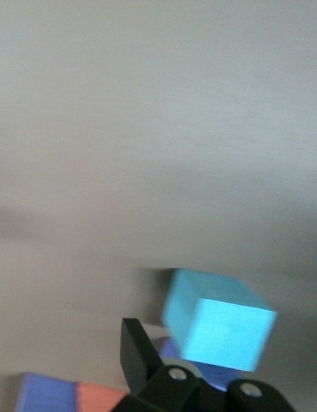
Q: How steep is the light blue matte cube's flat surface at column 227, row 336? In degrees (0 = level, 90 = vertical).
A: 5 degrees
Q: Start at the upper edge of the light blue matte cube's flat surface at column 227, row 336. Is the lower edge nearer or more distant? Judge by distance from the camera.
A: more distant
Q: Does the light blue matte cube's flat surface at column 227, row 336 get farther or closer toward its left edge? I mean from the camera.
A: closer
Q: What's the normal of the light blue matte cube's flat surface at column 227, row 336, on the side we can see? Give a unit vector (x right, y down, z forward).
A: (0.21, 0.16, -0.97)
